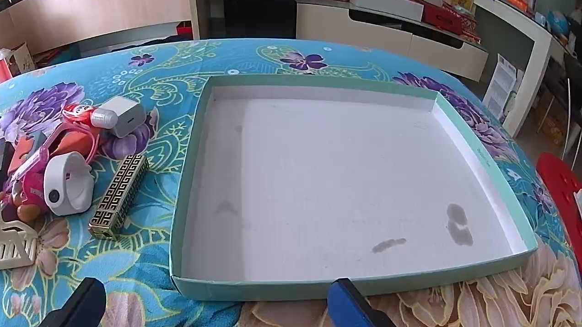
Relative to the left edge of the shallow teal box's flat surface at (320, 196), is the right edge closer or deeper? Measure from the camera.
deeper

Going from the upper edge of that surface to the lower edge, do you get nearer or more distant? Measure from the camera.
nearer

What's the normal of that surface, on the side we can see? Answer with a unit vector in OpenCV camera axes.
[0.10, -0.73, -0.68]

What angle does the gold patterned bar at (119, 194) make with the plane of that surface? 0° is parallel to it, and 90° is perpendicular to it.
2°

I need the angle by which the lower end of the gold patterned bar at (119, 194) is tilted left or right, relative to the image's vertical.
25° left

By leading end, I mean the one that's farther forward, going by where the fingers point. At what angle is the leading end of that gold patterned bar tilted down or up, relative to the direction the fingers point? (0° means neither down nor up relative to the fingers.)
35° up

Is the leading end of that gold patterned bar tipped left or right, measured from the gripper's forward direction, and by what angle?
10° right

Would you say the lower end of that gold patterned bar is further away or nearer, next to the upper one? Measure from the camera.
nearer

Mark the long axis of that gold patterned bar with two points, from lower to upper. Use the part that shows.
(99, 239) and (141, 150)

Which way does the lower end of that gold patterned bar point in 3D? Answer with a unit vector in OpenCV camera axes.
[0.05, 0.66, -0.75]

